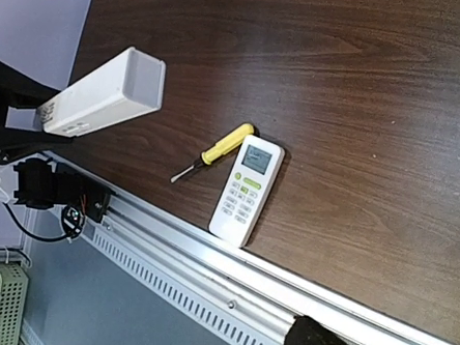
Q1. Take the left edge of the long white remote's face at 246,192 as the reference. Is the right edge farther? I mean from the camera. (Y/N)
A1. N

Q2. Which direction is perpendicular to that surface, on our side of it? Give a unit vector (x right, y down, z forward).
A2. [-0.53, -0.08, -0.84]

